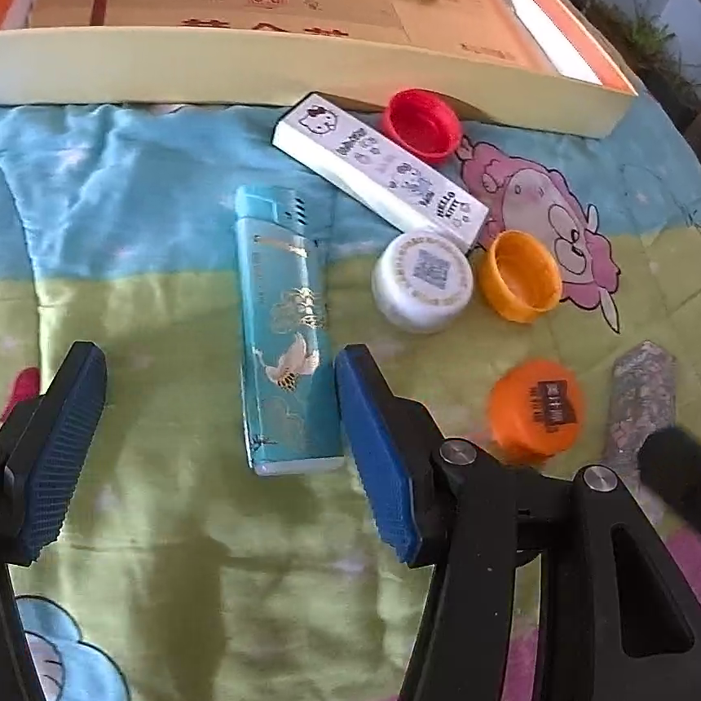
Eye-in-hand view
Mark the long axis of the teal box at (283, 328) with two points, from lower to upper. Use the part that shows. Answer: (294, 473) and (268, 182)
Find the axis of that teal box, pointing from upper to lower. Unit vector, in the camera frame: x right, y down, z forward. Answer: x=0.14, y=0.94, z=-0.31
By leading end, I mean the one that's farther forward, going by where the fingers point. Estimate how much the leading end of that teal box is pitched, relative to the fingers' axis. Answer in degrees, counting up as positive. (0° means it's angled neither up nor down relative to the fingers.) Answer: 41
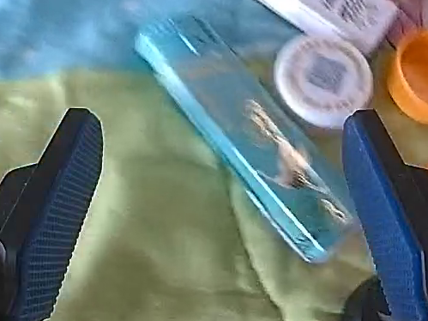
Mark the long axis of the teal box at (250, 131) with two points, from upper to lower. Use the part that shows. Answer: (158, 15) and (345, 243)
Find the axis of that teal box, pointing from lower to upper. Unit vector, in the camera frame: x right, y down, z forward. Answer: x=-0.60, y=-0.78, z=0.18
